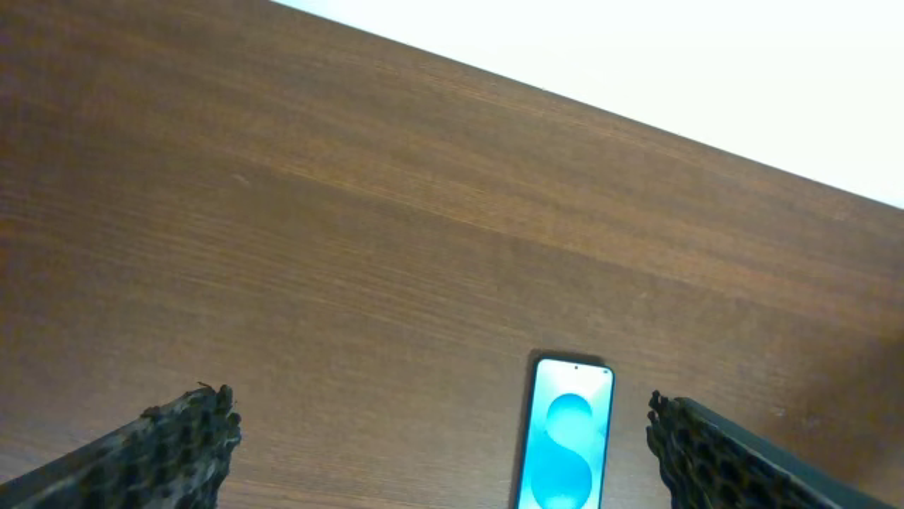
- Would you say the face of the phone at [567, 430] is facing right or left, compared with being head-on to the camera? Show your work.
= Normal (right, down, forward): x=0.15, y=-0.12, z=-0.98
Result: right
